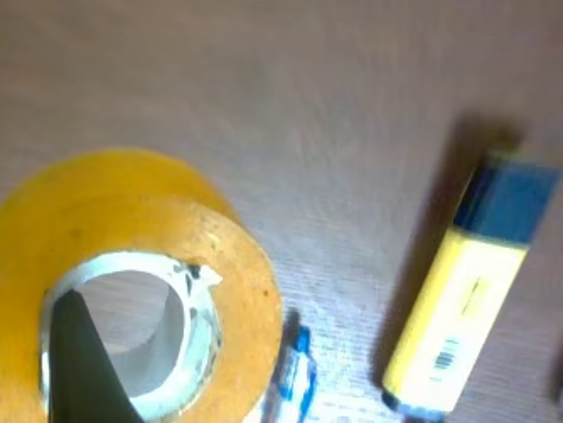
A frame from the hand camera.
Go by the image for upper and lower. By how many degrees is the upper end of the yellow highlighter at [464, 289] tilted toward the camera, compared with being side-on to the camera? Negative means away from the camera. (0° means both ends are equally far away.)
20

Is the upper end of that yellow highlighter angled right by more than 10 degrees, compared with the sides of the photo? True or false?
True

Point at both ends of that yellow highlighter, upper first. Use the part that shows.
[522, 159] and [407, 417]

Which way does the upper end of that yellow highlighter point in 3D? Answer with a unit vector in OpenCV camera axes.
(0.29, -0.90, -0.32)

